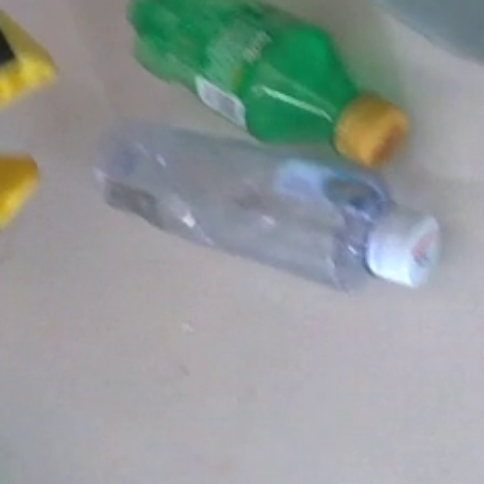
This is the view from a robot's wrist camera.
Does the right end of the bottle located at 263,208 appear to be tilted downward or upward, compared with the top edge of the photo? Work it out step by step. Ends: right 435,263; left 99,155
Result: Downward
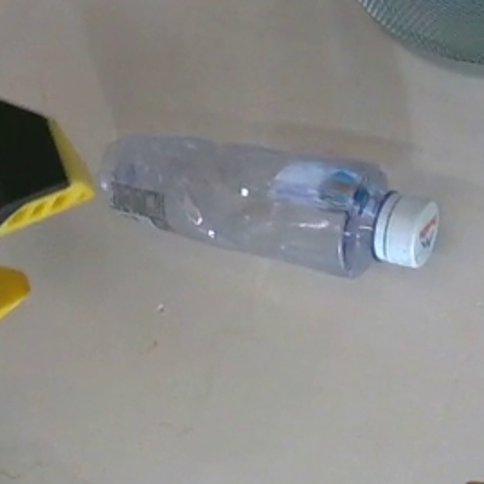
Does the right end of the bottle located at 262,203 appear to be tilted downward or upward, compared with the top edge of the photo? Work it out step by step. Ends: right 435,242; left 101,167
Result: Downward
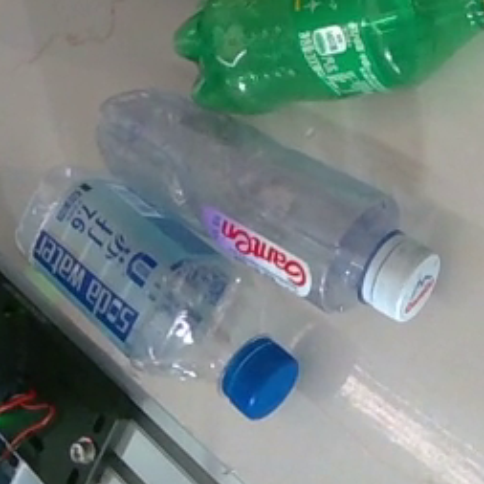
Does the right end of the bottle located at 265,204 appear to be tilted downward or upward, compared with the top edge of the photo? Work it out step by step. Ends: right 428,297; left 100,109
Result: Downward
